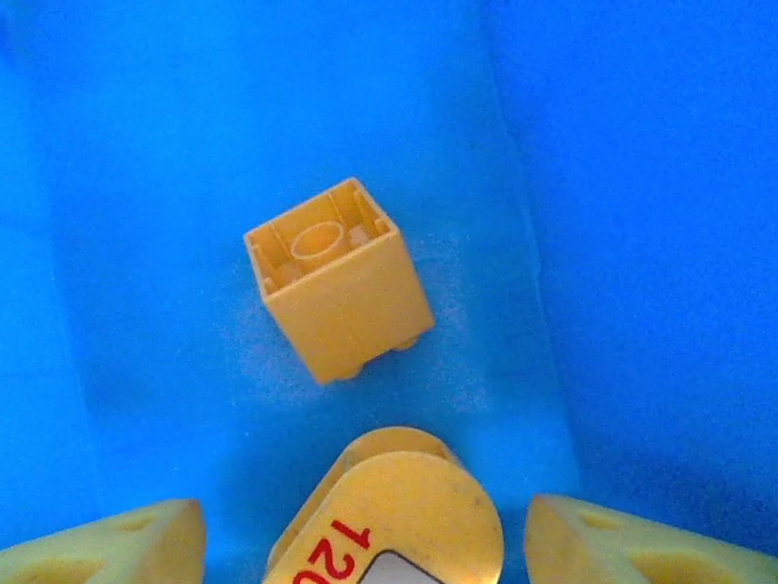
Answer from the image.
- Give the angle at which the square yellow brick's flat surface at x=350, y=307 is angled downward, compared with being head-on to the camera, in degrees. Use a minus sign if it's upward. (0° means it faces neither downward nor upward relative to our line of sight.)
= 32
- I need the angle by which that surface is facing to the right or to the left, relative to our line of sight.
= to the right by 18°
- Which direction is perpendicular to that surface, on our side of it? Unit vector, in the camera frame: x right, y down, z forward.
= [0.32, 0.49, -0.81]
